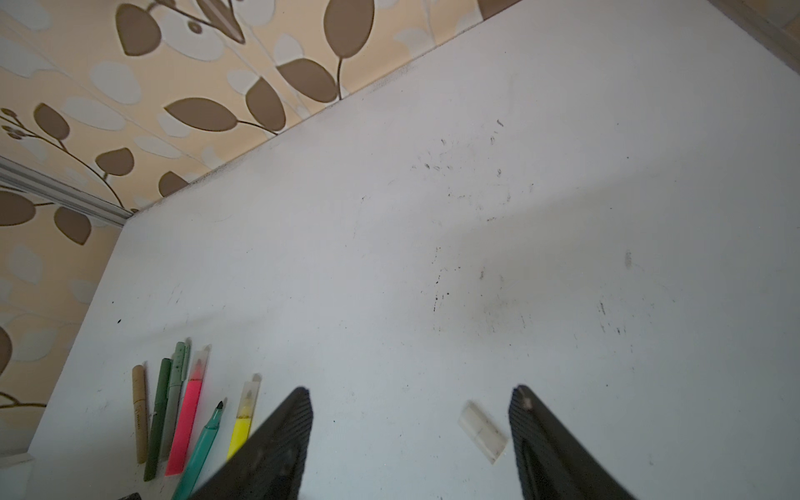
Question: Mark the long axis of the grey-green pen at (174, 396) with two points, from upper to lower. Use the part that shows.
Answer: (183, 341) and (163, 460)

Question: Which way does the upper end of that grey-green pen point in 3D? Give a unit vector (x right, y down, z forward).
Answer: (-0.17, -0.88, 0.44)

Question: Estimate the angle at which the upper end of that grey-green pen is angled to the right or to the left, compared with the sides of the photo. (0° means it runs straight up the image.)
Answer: to the right by 9 deg

